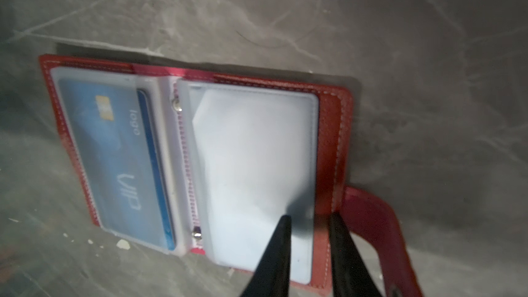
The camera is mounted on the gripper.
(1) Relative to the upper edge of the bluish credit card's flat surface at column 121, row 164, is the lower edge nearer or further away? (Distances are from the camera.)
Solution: further away
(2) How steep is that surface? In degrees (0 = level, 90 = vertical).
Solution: 1°
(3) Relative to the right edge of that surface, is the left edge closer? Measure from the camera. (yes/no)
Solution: no
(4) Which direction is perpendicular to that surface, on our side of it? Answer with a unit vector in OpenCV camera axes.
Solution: (-0.40, 0.45, -0.80)
